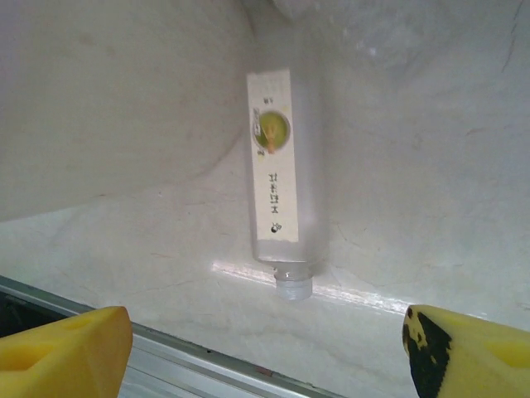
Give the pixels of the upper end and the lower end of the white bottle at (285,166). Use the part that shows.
(284,23) and (286,299)
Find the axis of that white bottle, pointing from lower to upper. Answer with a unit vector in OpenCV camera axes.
(-0.01, -1.00, -0.07)
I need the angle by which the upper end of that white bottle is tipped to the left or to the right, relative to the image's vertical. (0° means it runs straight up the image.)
Left by 1 degree.
